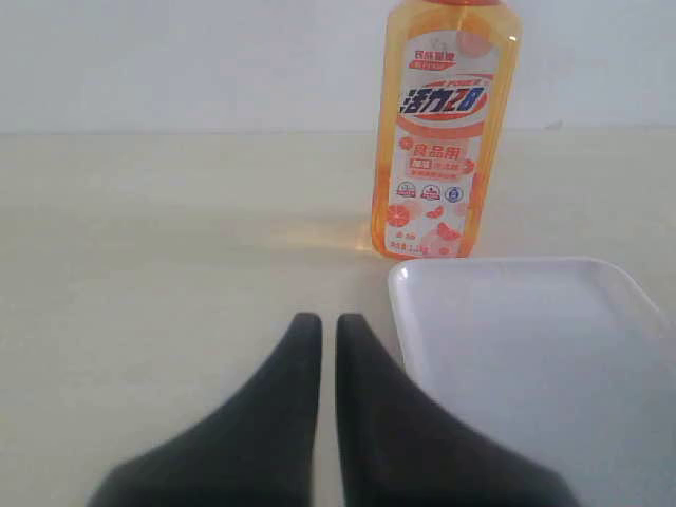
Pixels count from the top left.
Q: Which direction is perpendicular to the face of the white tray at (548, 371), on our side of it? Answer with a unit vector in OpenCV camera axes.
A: x=0.02, y=-0.80, z=-0.60
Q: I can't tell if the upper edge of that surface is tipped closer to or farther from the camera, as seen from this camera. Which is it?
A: Farther from the camera.
